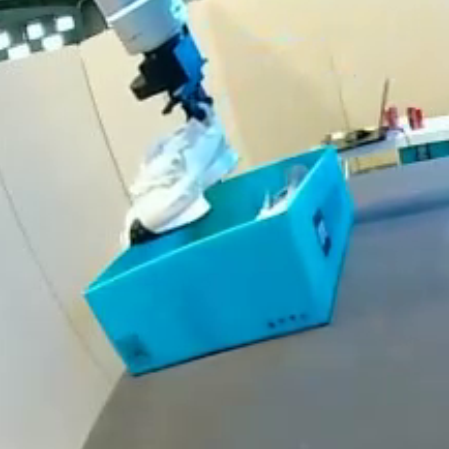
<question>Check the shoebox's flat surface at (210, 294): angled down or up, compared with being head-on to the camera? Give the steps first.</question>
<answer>Normal (right, down, forward): x=-0.31, y=0.37, z=-0.88
Result: Down</answer>
